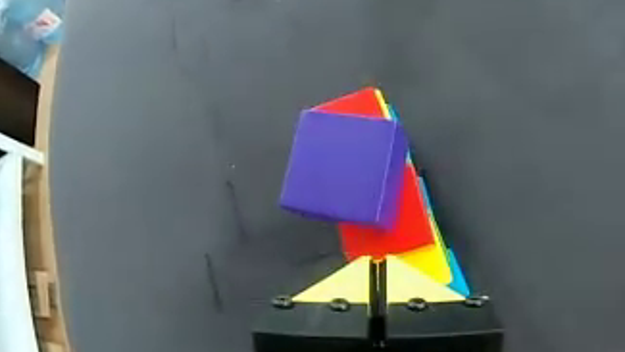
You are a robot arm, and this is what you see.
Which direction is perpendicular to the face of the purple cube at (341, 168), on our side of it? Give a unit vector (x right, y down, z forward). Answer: (-0.29, -0.23, -0.93)
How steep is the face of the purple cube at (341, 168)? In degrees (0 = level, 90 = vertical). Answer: 1°
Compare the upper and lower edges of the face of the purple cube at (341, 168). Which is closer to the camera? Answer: The lower edge
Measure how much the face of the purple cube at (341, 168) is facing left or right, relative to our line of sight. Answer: Left by 13°
